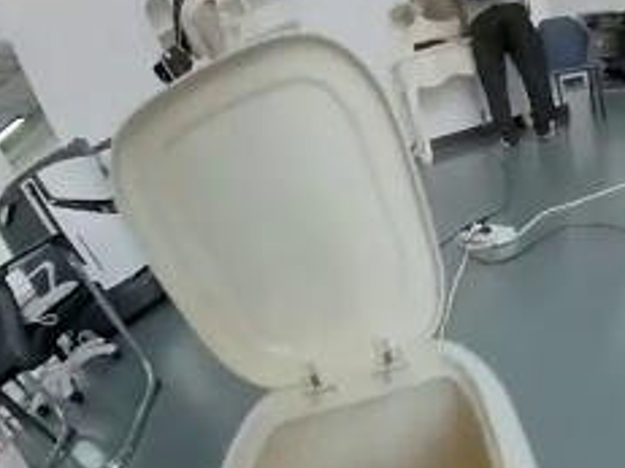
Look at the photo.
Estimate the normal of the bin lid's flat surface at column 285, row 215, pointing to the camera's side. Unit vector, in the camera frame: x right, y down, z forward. [-0.10, 0.39, -0.91]
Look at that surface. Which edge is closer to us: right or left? the right edge
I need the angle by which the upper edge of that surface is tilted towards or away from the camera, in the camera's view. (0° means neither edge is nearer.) 21° towards the camera
